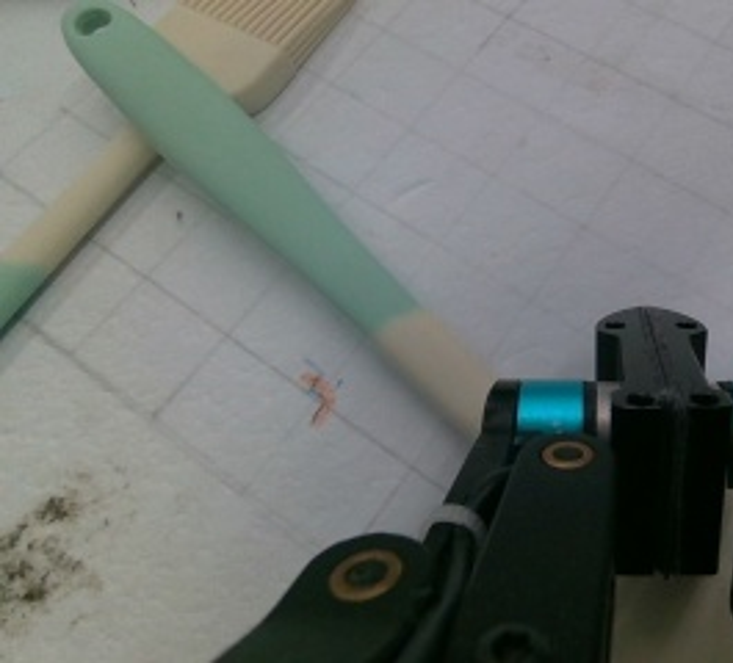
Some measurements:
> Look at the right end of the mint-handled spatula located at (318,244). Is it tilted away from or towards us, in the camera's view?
towards us
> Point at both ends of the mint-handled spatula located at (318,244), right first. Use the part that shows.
(495,413) and (70,8)
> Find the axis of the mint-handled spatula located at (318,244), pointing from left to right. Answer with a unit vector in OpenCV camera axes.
[0.64, 0.66, -0.38]
